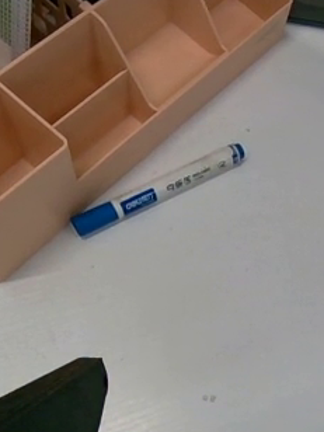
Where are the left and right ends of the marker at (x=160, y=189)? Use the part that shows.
(x=75, y=230) and (x=244, y=150)

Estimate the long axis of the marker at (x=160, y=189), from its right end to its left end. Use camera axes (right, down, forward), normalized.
(-0.87, 0.43, -0.25)

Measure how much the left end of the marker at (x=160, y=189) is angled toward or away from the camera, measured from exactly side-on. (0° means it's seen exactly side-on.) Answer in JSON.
{"direction": "toward", "degrees": 16}

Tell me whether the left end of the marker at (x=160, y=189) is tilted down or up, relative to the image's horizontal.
down

